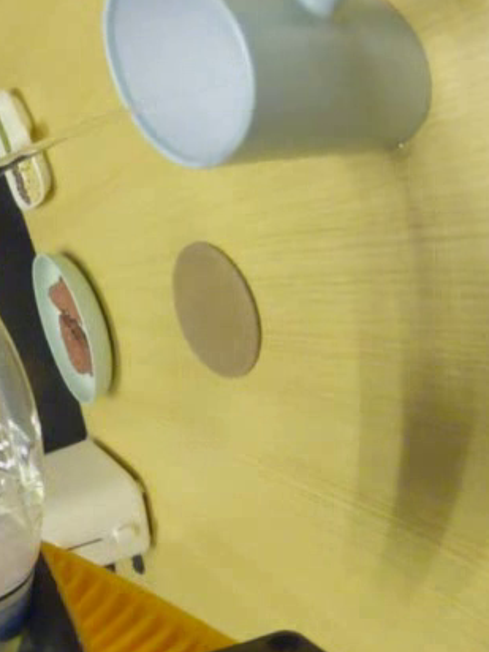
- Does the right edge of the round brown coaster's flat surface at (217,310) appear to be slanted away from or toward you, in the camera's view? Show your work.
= Normal (right, down, forward): x=-0.77, y=0.23, z=-0.59
Result: toward me
